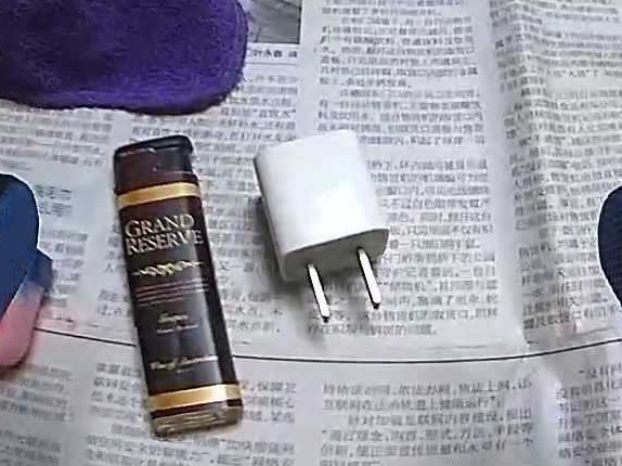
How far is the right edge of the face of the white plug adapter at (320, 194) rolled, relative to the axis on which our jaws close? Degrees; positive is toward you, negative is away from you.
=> 2
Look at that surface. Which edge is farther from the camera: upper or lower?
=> Upper.
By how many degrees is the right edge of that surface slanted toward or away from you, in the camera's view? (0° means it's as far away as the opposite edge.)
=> Toward by 1°.
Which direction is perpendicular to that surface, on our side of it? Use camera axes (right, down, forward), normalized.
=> x=-0.04, y=-0.31, z=-0.95
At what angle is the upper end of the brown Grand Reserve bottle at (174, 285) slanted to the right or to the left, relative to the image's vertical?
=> Left by 10°.
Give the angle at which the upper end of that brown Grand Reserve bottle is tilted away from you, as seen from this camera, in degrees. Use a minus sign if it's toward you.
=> 19
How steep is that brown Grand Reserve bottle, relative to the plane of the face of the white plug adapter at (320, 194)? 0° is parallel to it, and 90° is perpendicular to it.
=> 2°.
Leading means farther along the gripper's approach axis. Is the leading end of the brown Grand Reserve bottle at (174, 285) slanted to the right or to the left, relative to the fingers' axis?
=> Left.
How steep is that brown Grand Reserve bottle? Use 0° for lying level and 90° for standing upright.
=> 0°.
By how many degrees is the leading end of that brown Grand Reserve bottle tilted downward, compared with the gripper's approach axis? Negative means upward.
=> -34
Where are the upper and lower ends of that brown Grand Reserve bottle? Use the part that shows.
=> (152, 138) and (203, 430)
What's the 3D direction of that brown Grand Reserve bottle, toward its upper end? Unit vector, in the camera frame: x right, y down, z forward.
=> x=-0.24, y=-0.91, z=0.34
